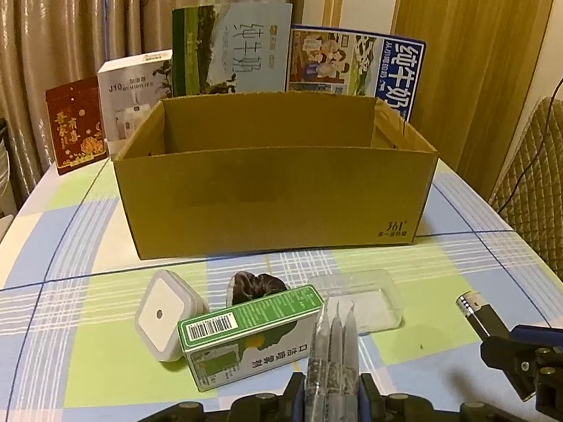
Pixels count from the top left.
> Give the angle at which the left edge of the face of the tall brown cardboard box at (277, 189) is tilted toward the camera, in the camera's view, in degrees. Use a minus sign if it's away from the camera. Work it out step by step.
Normal (right, down, forward): (0.10, 0.57, -0.82)
Result: 6
